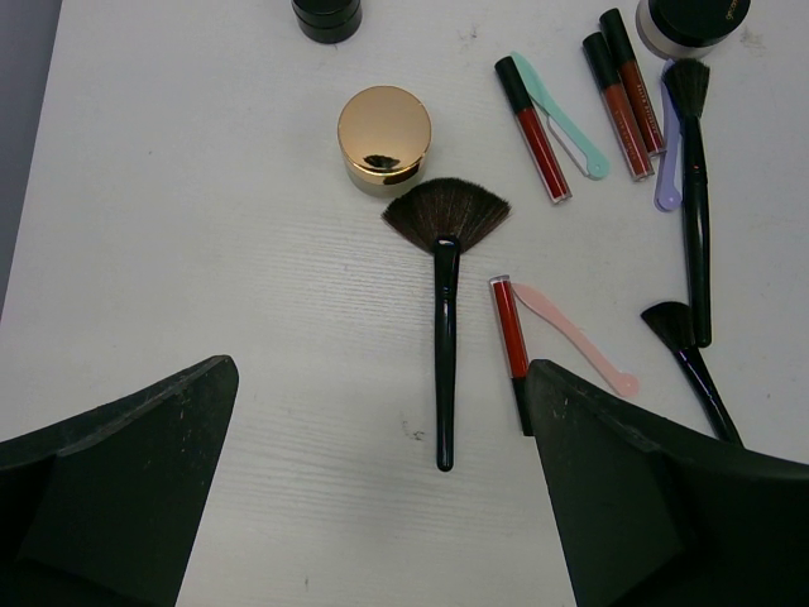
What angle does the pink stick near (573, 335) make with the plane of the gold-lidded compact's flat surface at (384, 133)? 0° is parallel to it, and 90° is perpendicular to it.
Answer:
3°
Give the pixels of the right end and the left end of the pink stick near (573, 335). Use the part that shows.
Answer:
(635, 396) and (516, 279)
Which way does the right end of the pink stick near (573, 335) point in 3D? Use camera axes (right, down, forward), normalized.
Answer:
[0.70, 0.71, -0.07]
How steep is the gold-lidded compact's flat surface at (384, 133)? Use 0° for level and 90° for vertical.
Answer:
2°
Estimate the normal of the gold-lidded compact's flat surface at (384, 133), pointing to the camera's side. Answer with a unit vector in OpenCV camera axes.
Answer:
[0.01, -0.05, -1.00]
